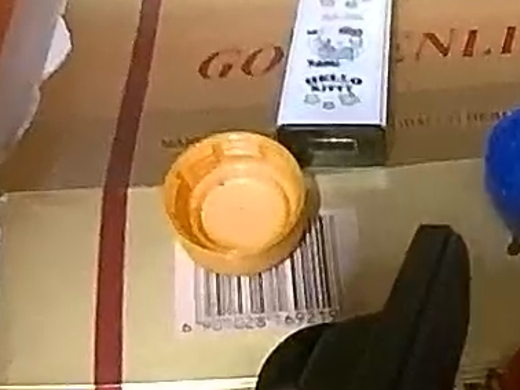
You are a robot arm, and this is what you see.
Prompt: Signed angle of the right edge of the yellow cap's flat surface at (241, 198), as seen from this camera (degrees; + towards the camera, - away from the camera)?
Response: 19

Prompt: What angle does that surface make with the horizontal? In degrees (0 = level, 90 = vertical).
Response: 20°

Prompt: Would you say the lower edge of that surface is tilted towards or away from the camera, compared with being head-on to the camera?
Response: towards the camera

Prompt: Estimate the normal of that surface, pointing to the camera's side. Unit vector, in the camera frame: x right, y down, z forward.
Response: (-0.29, -0.34, -0.89)

